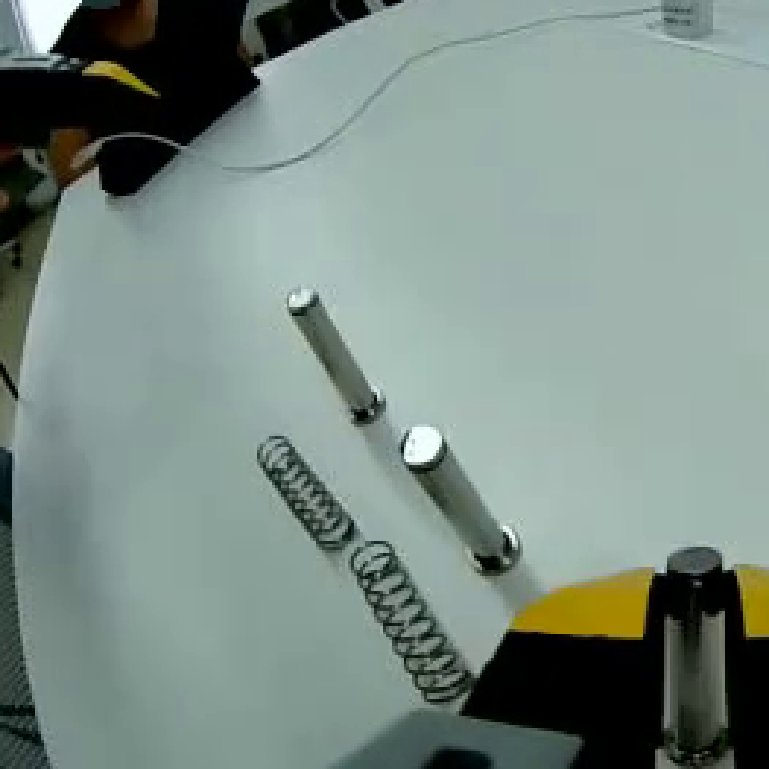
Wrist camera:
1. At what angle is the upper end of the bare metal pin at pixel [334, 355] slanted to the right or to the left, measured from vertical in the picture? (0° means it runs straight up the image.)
31° left
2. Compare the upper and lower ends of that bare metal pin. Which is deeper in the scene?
Lower
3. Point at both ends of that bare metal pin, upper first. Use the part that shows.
[296, 289] and [374, 420]
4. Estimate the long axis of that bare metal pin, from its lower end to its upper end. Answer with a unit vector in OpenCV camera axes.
(-0.38, -0.63, -0.67)
